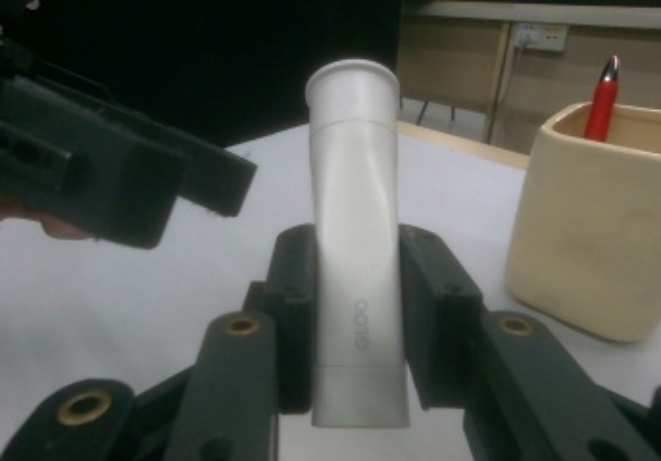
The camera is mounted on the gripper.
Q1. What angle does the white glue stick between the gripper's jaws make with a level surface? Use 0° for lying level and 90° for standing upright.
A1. 43 degrees

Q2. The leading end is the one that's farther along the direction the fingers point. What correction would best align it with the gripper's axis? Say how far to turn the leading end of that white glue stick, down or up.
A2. turn it down by 56 degrees

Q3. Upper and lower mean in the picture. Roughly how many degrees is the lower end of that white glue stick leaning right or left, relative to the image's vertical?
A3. right by 2 degrees

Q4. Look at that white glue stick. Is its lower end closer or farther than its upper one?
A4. closer

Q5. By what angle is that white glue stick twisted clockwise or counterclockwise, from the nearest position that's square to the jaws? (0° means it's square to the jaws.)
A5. 0 degrees

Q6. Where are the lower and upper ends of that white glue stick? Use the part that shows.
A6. 362,427 and 351,61

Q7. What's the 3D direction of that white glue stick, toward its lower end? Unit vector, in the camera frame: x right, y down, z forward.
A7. [0.01, 0.96, -0.27]

